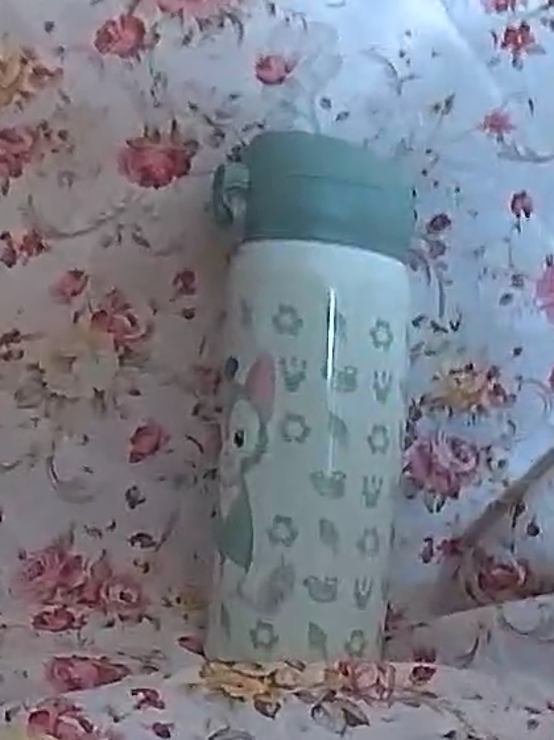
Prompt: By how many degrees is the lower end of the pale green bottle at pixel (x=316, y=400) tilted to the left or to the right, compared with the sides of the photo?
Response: left by 3°

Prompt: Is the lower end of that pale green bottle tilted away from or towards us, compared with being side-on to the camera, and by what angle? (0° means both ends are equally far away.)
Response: towards by 2°

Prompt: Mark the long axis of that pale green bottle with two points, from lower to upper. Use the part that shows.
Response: (x=293, y=672) and (x=321, y=132)

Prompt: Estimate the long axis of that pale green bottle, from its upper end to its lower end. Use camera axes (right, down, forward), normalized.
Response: x=-0.07, y=1.00, z=-0.05

